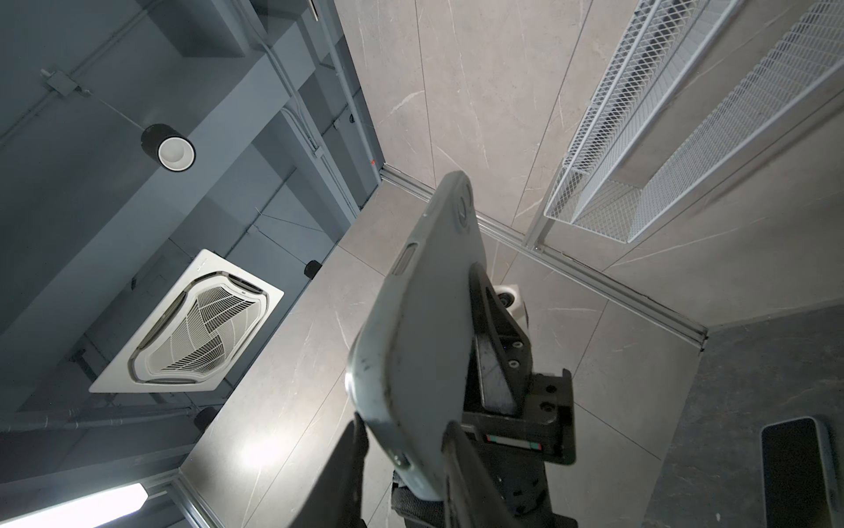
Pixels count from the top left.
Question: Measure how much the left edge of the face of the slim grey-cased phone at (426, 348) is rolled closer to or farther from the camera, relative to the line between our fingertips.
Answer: 62 deg closer

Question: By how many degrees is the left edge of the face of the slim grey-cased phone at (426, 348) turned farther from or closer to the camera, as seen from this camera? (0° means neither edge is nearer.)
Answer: 67 deg closer

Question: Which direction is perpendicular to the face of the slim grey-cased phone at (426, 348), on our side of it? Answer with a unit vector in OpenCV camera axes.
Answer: [0.91, -0.14, -0.38]

